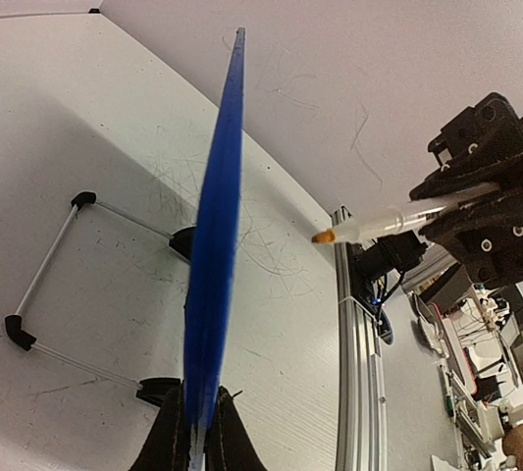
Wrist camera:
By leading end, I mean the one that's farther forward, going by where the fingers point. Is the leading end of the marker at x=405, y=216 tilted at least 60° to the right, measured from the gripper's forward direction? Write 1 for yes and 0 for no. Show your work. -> Ends: right x=497, y=185; left x=313, y=244
Axis, left to right (right, down, forward): (0.91, -0.22, 0.36)
Fingers: (-0.16, -0.45, 0.88)
Result: 1
